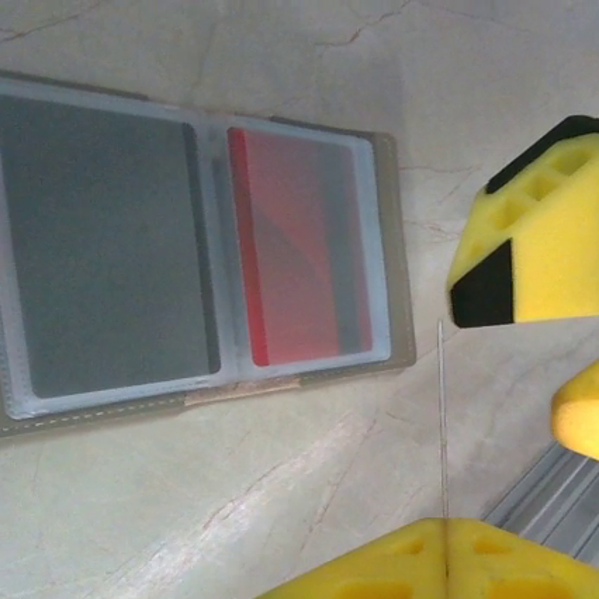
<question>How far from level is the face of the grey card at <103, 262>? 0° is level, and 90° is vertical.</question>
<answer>2°</answer>
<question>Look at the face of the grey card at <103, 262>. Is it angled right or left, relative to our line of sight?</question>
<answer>right</answer>
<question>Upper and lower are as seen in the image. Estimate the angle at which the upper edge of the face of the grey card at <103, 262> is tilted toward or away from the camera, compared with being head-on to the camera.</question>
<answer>away from the camera by 9°</answer>
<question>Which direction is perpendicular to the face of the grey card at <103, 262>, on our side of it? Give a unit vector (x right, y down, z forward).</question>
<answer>[0.43, -0.10, -0.90]</answer>
